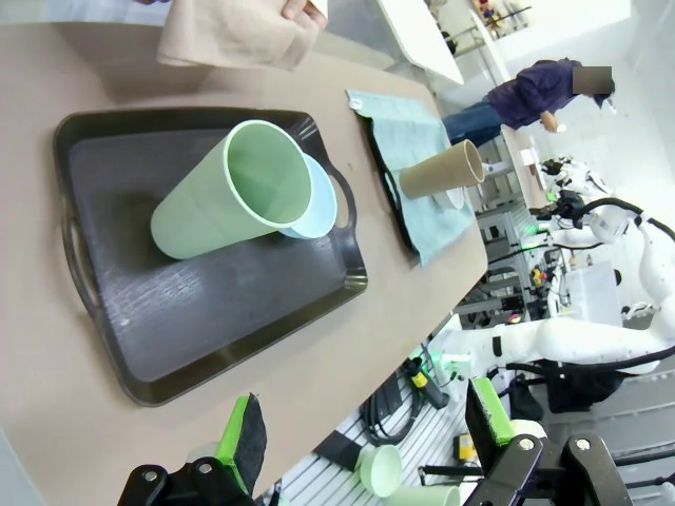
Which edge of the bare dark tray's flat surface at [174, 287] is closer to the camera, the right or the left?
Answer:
left
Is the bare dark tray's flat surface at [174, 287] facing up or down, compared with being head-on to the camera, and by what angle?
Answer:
10° up
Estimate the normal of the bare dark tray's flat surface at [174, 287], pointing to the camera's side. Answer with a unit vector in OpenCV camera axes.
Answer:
(0.75, -0.22, -0.63)
